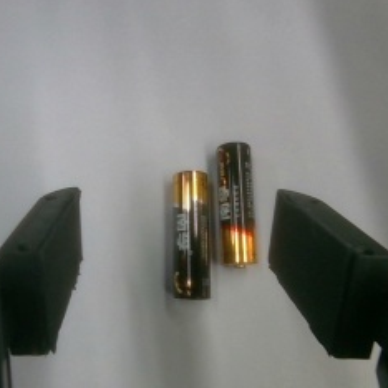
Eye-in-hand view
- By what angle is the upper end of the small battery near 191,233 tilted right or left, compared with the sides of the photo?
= 0 degrees
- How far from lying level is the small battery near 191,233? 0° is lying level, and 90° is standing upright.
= 2 degrees
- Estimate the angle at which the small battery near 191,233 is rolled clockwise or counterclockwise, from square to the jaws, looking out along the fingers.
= clockwise by 1 degree
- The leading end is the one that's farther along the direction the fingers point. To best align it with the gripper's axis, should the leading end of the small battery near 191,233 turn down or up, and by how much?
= turn it down by 59 degrees
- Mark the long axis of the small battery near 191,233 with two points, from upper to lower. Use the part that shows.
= 190,171 and 191,298
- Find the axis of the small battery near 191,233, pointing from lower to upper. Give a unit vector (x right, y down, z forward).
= x=-0.01, y=-0.98, z=0.21
